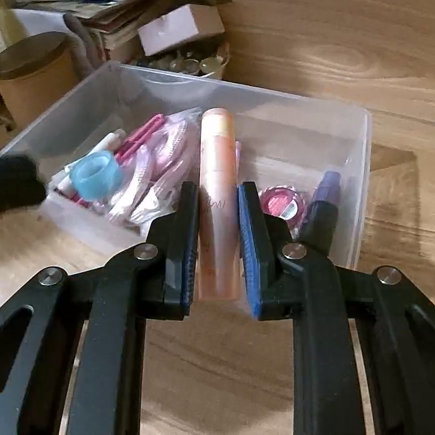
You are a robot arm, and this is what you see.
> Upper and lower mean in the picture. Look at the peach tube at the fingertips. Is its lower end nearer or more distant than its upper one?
nearer
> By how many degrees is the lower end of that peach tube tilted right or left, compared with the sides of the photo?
2 degrees right
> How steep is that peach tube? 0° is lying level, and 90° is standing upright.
16 degrees
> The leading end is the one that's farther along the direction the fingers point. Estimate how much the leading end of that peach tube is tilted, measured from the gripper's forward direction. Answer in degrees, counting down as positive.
-39
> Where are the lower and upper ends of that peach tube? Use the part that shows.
[221, 300] and [216, 108]
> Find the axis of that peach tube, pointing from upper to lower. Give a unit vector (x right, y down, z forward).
[0.02, 0.95, -0.30]
